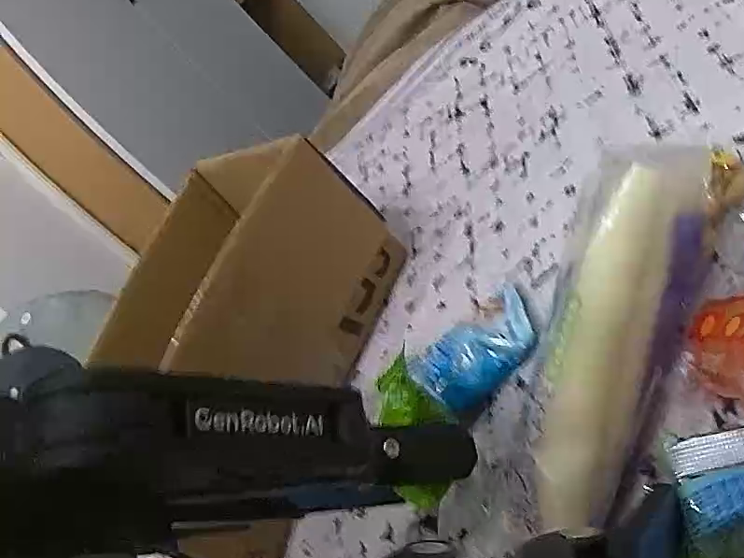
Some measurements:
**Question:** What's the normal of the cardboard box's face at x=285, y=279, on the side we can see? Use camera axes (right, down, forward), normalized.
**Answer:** (0.55, -0.01, -0.83)

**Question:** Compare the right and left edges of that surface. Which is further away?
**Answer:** The right edge

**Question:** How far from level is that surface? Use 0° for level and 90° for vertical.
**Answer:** 85 deg

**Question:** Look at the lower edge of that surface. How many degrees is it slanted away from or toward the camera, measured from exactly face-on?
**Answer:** 1 deg toward the camera

